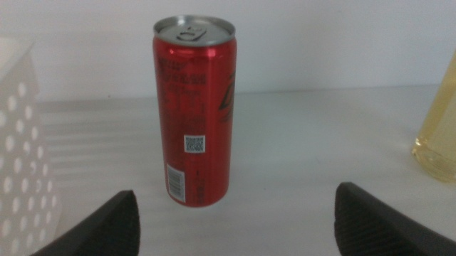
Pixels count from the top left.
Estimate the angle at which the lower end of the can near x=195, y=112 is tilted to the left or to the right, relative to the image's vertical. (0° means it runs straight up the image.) 0°
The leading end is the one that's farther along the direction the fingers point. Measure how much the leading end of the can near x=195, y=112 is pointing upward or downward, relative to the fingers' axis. 74° down
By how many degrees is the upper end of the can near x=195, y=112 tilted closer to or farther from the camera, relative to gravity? 3° closer
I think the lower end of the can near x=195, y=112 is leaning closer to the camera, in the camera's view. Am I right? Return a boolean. false
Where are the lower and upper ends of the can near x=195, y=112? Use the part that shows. x=196, y=206 and x=194, y=15
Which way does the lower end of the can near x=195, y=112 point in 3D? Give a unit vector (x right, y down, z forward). [-0.05, 0.80, 0.60]
